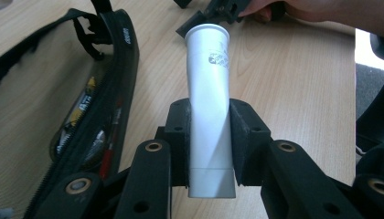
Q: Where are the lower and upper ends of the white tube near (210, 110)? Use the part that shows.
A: (214, 197) and (205, 23)
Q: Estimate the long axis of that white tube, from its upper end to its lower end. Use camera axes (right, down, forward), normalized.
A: x=0.01, y=0.94, z=-0.34
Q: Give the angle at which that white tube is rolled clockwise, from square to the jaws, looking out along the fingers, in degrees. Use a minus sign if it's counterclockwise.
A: -1
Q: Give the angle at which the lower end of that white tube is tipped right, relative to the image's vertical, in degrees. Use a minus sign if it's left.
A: 3
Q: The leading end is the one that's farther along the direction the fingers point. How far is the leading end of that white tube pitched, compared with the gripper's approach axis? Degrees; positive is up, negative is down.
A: 52
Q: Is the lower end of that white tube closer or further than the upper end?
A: closer
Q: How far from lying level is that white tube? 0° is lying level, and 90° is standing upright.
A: 11°
